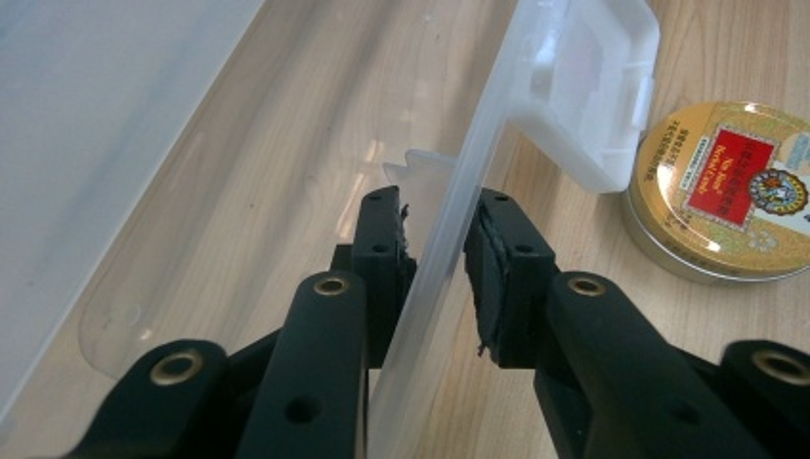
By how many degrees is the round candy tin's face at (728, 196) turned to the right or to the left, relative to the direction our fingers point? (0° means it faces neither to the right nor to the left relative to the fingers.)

to the left by 13 deg

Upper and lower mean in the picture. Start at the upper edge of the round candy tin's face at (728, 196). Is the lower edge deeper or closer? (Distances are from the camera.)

closer

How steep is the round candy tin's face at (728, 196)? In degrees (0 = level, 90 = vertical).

1 deg

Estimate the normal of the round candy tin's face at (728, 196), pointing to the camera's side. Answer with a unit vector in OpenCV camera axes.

[-0.18, -0.36, -0.92]

